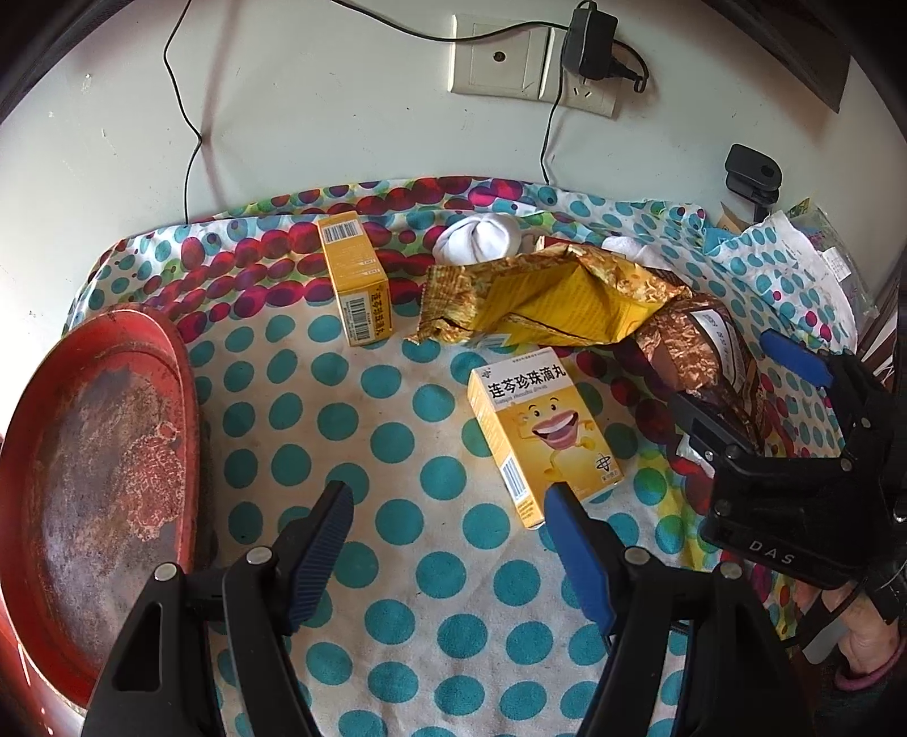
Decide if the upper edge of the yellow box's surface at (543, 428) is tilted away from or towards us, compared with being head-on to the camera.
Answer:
away
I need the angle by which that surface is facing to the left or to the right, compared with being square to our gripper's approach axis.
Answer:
2 degrees right
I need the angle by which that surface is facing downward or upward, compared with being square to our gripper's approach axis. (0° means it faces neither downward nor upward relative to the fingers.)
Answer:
44 degrees up
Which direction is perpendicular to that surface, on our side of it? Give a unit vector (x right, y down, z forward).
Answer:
(0.05, -0.54, -0.84)
